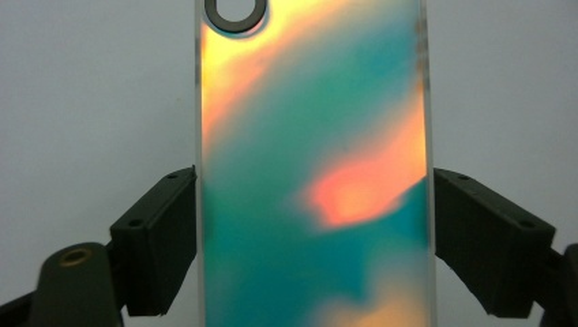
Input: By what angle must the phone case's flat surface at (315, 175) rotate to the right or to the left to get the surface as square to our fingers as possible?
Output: turn it 3 degrees left
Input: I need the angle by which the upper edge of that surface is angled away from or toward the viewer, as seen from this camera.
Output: 4 degrees toward
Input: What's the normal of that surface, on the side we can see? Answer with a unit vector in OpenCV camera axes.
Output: x=0.05, y=0.02, z=-1.00
